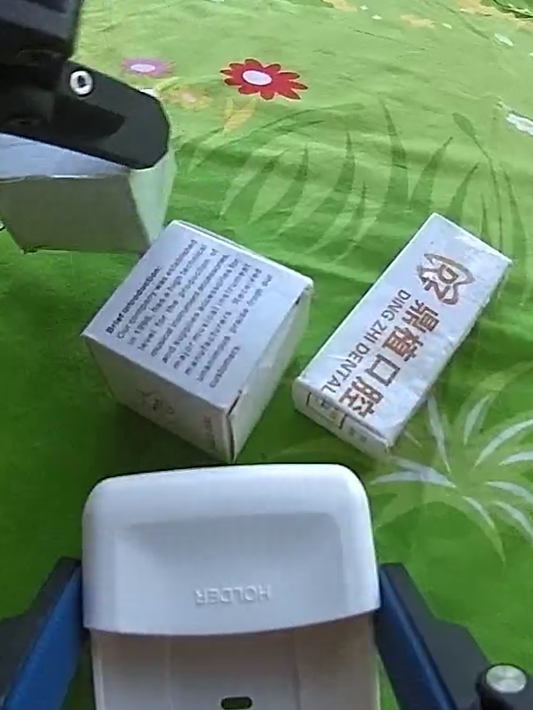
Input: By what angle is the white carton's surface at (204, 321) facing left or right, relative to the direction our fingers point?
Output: left by 3 degrees
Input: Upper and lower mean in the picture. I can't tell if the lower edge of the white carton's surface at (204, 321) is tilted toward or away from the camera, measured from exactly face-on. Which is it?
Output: toward
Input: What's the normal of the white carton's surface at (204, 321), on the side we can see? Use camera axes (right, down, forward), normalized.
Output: [0.02, -0.46, -0.89]
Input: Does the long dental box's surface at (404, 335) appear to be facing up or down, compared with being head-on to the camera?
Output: up
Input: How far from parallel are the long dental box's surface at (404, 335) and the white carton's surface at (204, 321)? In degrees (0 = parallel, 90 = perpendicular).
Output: 2 degrees
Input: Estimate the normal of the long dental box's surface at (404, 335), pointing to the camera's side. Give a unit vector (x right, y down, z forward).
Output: [-0.02, -0.47, -0.88]
